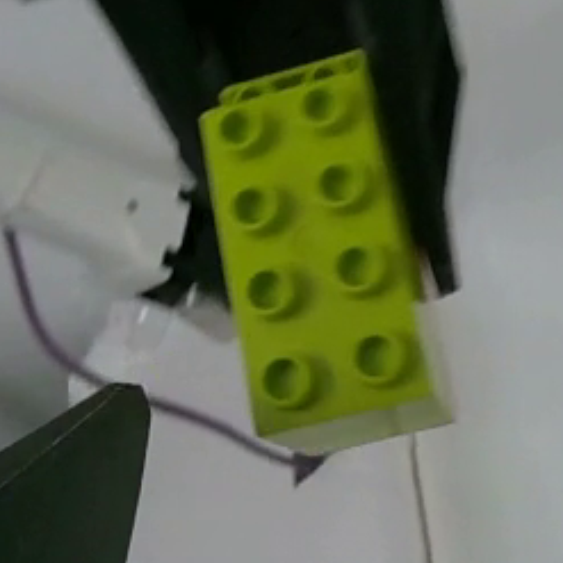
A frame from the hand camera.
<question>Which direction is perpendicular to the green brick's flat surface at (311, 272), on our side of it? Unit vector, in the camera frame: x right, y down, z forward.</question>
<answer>(-0.28, -0.30, -0.91)</answer>
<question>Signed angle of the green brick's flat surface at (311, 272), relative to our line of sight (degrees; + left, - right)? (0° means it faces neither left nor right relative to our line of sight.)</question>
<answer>15</answer>
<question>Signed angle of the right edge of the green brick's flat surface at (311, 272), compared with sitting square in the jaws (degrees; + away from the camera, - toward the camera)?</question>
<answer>-10</answer>
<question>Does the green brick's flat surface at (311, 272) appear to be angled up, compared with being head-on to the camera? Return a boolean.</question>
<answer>true</answer>
